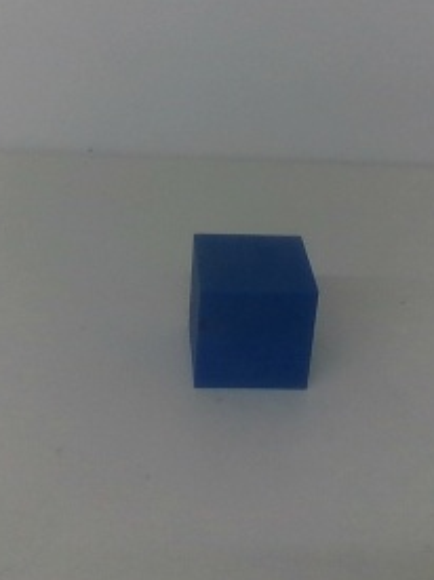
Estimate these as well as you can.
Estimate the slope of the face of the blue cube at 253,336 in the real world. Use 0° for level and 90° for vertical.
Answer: 84 deg.
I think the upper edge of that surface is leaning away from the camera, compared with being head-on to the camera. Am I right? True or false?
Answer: False.
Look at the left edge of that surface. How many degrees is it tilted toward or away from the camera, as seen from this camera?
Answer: 5 deg toward.
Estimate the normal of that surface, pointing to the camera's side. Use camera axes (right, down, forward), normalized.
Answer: (0.04, 0.60, -0.80)
